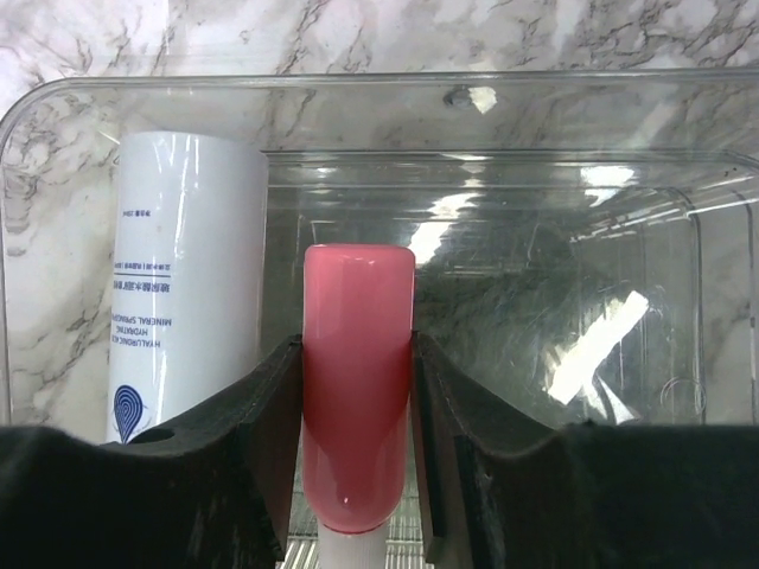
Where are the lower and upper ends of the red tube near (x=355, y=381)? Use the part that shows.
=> (x=350, y=533) and (x=359, y=244)
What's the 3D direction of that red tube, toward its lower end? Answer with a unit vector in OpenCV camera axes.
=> (-0.04, 0.99, 0.14)
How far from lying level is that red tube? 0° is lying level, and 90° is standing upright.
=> 9 degrees
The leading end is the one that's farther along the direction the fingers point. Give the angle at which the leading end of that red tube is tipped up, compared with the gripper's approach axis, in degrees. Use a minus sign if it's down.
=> 49
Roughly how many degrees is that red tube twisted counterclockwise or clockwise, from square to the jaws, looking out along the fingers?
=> 4 degrees clockwise
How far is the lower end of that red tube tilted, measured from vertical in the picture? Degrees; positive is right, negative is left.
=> -2
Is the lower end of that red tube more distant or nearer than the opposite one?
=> more distant
